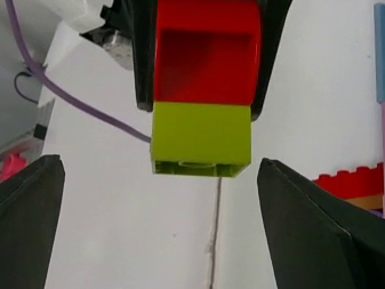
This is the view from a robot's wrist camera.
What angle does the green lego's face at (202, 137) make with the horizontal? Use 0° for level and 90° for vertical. 52°
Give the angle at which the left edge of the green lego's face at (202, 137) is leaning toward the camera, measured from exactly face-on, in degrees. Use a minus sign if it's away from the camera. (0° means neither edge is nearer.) 5
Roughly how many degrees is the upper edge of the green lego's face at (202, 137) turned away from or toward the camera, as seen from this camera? 13° away
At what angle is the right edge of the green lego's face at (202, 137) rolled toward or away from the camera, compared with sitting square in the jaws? 0°
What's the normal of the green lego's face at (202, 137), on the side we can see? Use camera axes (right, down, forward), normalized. (0.06, -0.21, -0.98)
